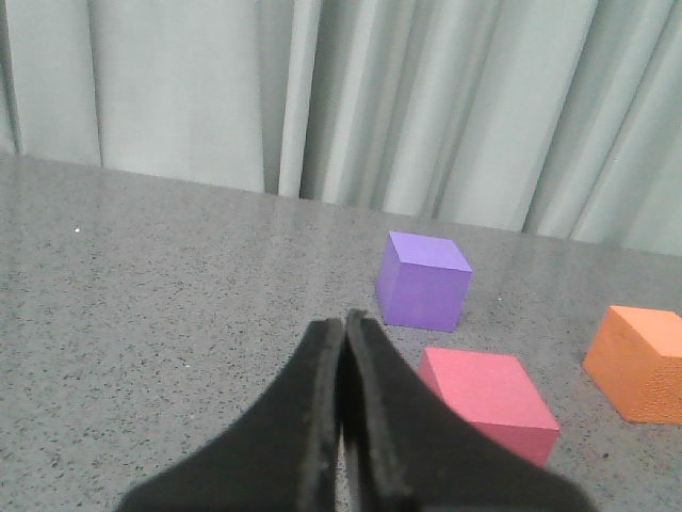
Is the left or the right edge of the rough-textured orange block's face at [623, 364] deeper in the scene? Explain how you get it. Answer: Normal (right, down, forward): x=-0.98, y=-0.11, z=-0.18
Result: Left
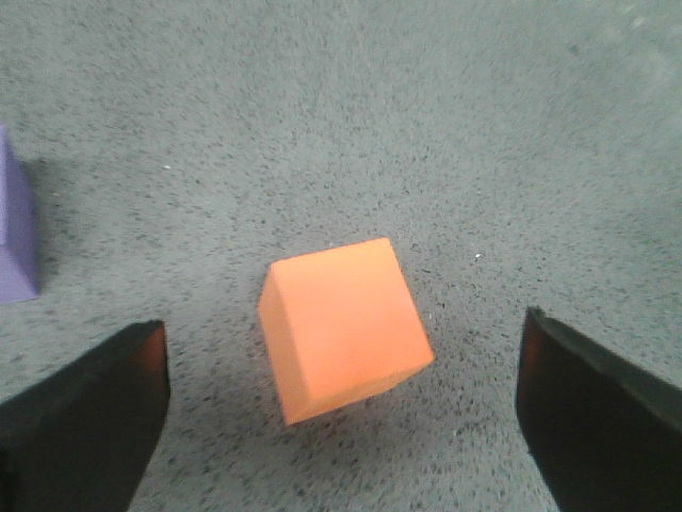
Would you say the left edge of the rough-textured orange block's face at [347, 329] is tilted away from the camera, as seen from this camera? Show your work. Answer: Normal (right, down, forward): x=0.24, y=-0.43, z=-0.87
Result: No
